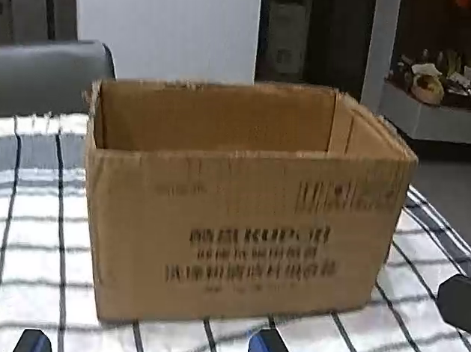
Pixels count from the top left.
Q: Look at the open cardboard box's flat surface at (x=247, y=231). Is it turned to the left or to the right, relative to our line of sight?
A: to the right
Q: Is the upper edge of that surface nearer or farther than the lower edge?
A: nearer
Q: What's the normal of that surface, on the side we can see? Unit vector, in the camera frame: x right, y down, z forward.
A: [0.19, 0.51, -0.84]
